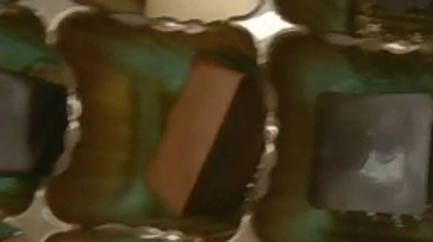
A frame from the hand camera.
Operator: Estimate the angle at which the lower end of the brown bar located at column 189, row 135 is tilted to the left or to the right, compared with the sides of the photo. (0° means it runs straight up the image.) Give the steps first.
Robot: Ends: lower column 160, row 207; upper column 218, row 63
Result: 22° to the left
